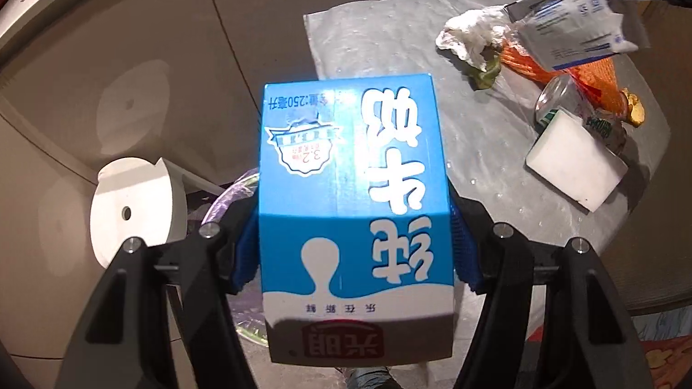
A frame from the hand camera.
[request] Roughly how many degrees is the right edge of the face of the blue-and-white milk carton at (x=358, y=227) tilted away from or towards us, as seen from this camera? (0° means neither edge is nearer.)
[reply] 1 degree towards us
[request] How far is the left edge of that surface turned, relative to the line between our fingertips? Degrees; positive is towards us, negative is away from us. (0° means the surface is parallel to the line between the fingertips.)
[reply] -3
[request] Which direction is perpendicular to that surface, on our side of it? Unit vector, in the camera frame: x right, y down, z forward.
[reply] (-0.06, -0.11, -0.99)
